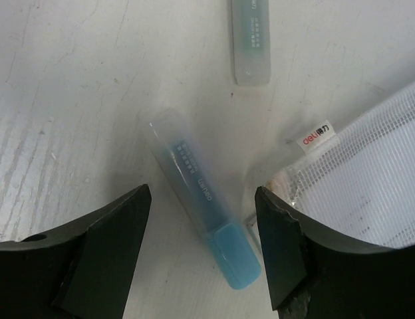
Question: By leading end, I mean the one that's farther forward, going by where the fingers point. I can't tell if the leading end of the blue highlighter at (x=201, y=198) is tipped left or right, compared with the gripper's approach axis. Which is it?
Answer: Left.

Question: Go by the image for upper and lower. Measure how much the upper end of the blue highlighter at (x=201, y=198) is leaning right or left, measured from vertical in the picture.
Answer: Left by 29°.

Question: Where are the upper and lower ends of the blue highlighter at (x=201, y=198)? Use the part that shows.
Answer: (x=156, y=116) and (x=249, y=284)

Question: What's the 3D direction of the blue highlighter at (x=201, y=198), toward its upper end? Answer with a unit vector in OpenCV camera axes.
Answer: [-0.48, -0.88, 0.02]

